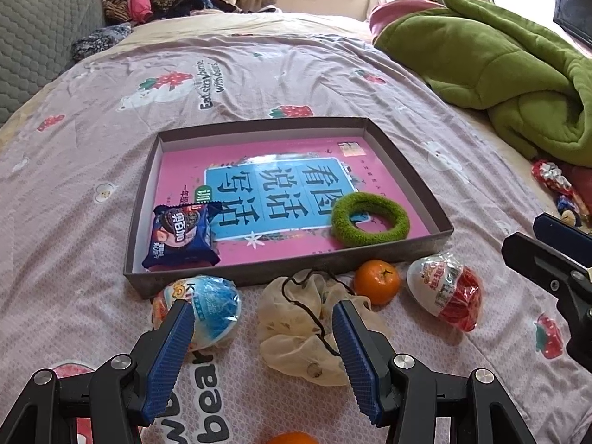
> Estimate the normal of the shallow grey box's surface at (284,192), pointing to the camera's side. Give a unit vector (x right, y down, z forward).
x=0.07, y=-0.67, z=-0.74
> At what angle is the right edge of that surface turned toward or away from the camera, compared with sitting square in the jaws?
Toward by 1 degree
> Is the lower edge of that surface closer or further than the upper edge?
Closer
